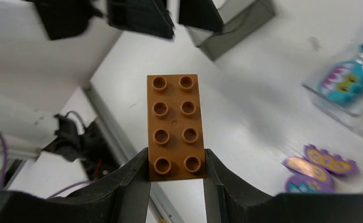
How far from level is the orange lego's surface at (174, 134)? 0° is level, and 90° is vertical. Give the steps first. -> Normal (right, down, forward): (0.03, -0.34, -0.94)
Up: (-0.56, -0.34, -0.75)
Result: 36 degrees
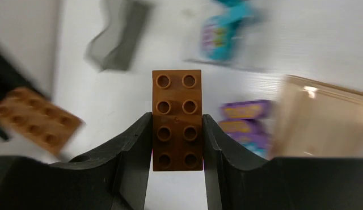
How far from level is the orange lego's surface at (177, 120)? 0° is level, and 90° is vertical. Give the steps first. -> Normal (right, down, forward): (0.01, -0.07, -1.00)
Up: (-0.63, 0.02, -0.78)
Result: 40 degrees
